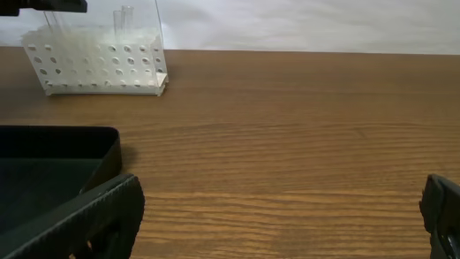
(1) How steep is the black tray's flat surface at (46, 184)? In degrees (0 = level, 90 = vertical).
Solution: 1°
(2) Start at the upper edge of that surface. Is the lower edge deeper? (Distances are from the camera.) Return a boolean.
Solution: False
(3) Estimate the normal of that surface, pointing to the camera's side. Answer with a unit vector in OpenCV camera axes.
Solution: x=-0.06, y=-0.78, z=-0.62
